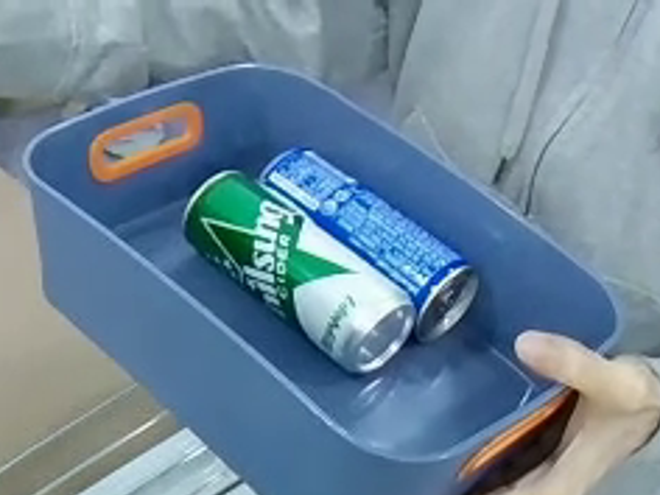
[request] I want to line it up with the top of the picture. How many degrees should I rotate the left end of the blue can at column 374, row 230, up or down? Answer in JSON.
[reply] {"turn": "down", "degrees": 36}
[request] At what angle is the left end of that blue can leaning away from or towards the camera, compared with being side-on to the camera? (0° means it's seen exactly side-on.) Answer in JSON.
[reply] {"direction": "away", "degrees": 26}
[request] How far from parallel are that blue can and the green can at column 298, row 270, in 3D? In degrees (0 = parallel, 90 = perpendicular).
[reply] 1 degree.
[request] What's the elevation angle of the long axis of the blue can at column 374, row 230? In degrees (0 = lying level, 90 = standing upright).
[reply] 2 degrees.
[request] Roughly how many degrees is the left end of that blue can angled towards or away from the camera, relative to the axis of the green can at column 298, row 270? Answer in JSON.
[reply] {"direction": "towards", "degrees": 1}
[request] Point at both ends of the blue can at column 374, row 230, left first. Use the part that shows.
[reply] column 274, row 159 and column 472, row 305
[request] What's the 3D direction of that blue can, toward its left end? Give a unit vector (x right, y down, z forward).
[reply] (-0.70, -0.54, 0.46)
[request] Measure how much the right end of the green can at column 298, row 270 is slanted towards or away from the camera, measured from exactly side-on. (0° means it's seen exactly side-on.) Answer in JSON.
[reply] {"direction": "towards", "degrees": 29}
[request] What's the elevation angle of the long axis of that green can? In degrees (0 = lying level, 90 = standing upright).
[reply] 1 degree.
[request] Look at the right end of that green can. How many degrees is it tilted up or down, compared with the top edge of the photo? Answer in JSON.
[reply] {"direction": "down", "degrees": 37}
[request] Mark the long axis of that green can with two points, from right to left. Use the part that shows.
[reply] column 398, row 349 and column 195, row 194
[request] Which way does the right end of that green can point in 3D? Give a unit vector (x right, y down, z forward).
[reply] (0.70, 0.53, -0.47)
